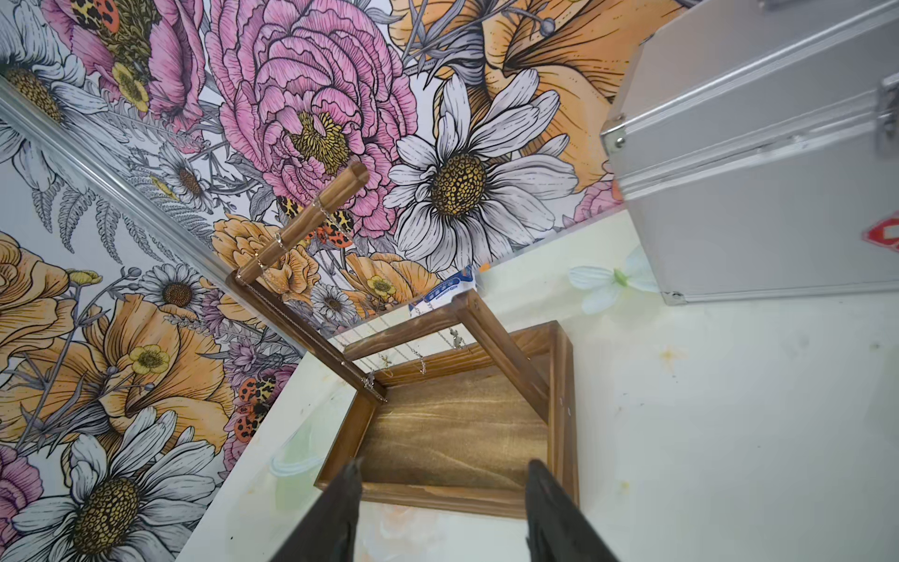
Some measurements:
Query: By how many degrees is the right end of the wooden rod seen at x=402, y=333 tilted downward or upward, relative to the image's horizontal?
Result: up by 21 deg
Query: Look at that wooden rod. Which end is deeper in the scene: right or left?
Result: left
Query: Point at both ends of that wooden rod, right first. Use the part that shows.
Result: x=457, y=312 and x=344, y=355
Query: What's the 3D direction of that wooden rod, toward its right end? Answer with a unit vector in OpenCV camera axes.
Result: x=0.78, y=-0.33, z=-0.54
